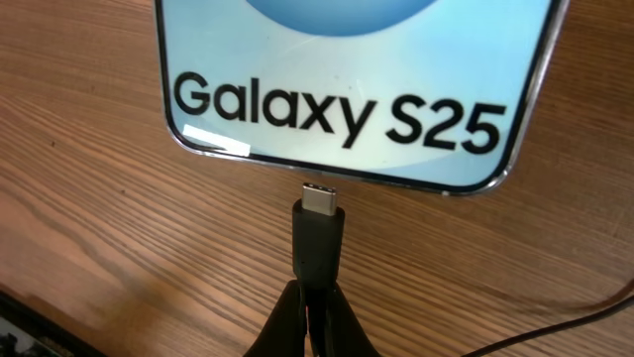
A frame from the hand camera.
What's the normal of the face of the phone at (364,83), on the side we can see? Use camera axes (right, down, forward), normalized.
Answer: (-0.23, 0.31, -0.92)
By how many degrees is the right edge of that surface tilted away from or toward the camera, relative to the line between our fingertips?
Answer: 13 degrees toward the camera.
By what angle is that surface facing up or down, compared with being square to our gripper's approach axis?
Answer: 6 degrees up.
